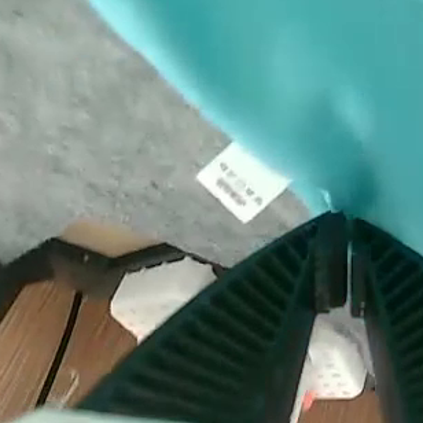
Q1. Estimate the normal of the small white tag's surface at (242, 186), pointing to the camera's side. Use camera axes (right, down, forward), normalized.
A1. (-0.39, 0.79, -0.47)

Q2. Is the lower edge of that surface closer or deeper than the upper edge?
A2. Deeper

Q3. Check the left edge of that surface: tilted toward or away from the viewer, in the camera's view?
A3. Away from the viewer

